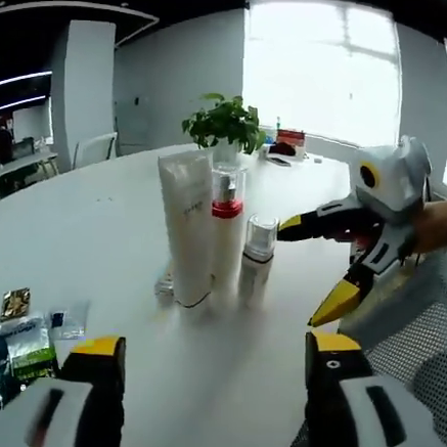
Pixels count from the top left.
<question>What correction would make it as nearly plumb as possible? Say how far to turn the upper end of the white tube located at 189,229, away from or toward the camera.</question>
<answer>Turn it toward the camera by 3 deg</answer>
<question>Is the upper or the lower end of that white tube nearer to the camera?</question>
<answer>Upper</answer>
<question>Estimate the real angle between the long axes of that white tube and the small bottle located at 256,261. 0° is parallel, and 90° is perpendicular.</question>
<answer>4 deg</answer>
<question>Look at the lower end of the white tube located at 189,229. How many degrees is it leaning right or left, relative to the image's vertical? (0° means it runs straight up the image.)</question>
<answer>Right by 3 deg</answer>
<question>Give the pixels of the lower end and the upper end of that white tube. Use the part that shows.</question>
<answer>194,308 and 185,151</answer>
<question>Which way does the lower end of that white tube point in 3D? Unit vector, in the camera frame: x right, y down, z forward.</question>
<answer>[-0.02, 0.90, 0.43]</answer>
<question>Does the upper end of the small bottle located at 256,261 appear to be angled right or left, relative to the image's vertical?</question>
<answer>Right</answer>
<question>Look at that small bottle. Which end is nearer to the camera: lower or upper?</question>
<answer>Upper</answer>
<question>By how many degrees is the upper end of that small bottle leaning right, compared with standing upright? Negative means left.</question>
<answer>0</answer>
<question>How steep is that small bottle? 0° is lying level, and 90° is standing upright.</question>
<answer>86 deg</answer>
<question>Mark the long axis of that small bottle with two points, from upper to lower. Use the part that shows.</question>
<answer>265,216 and 246,306</answer>
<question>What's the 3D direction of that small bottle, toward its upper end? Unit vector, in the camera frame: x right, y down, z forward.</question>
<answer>[0.08, -0.91, -0.41]</answer>
